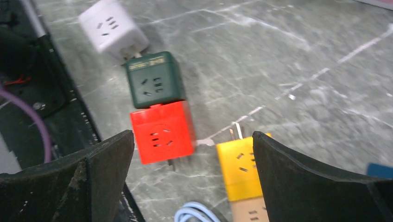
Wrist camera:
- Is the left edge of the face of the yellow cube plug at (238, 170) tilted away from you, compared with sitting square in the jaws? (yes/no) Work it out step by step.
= Normal (right, down, forward): (-0.17, -0.15, -0.97)
Line between the fingertips: (1.00, 0.00, -0.02)
Result: Yes.
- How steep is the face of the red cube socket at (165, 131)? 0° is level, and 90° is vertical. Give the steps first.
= Normal (right, down, forward): (-0.08, 0.06, -1.00)
Up: (-0.11, -0.08, -0.99)
Result: 8°.
